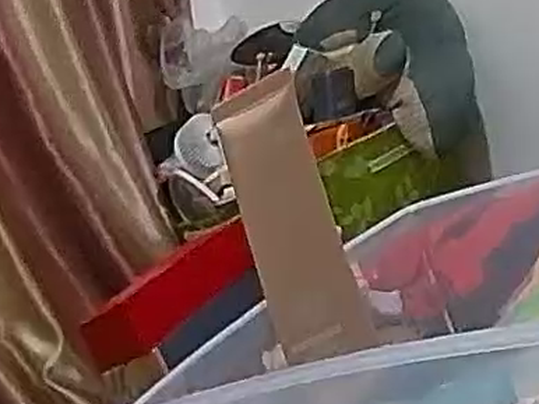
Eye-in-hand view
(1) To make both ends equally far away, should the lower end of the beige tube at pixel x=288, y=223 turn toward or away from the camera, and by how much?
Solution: Turn it toward the camera by 5°.
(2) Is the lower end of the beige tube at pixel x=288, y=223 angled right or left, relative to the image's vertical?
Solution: Right.
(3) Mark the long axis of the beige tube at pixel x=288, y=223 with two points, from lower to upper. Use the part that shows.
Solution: x=332, y=363 and x=253, y=82
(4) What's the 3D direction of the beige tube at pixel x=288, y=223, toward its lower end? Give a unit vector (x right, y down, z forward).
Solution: (0.34, 0.94, 0.05)
